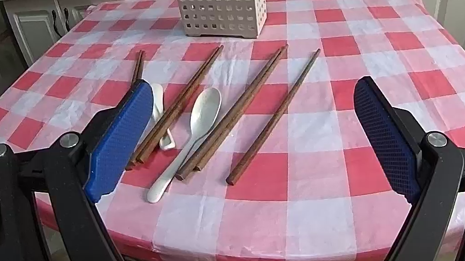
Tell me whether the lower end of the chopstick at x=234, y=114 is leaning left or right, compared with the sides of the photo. Left.
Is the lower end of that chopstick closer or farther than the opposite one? Closer.
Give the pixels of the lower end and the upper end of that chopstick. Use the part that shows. x=181, y=181 and x=285, y=44
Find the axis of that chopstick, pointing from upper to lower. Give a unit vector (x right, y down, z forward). x=-0.48, y=0.68, z=-0.55
